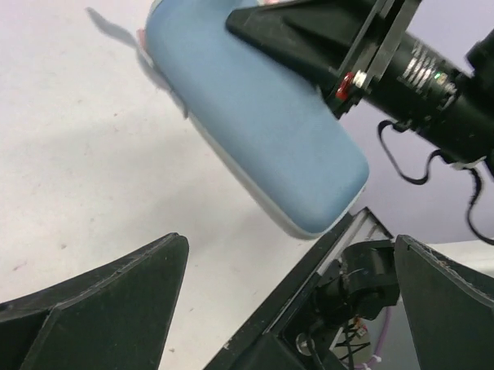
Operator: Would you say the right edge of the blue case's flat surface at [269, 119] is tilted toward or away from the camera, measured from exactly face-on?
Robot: Away
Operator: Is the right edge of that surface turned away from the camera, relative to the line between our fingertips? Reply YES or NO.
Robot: YES
